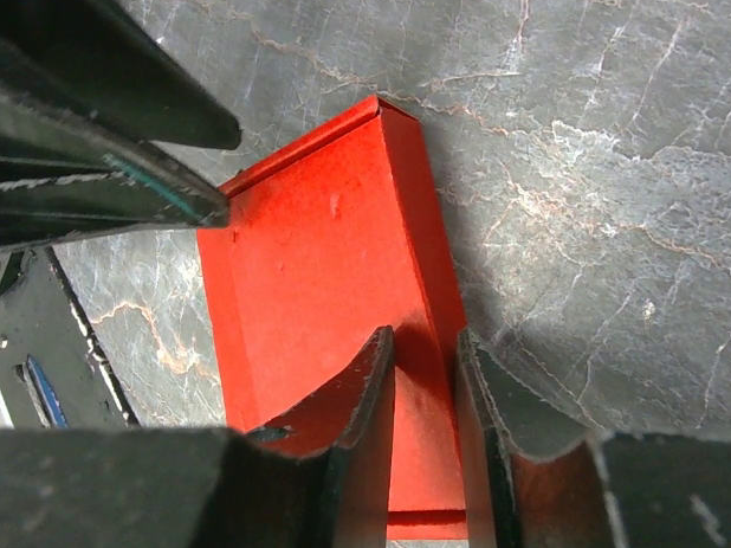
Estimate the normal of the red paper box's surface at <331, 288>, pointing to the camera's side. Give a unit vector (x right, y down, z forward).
[-0.63, 0.02, -0.78]
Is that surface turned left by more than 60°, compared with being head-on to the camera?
Nope
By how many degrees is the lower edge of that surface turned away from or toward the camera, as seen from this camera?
Away by 3°
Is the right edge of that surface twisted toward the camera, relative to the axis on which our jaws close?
Yep
